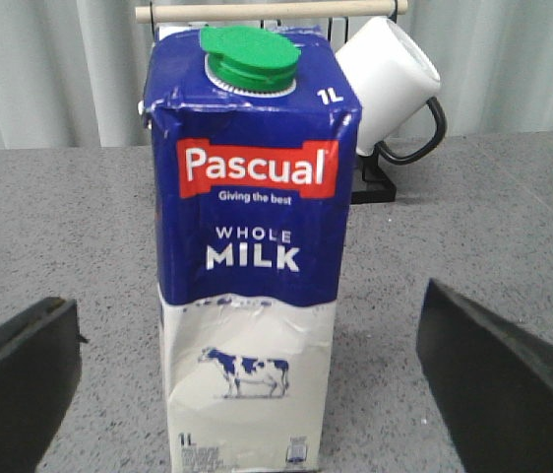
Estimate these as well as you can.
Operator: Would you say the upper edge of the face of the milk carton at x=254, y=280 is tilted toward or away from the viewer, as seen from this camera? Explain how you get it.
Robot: Normal (right, down, forward): (0.07, 0.49, -0.87)
Result: Toward the viewer
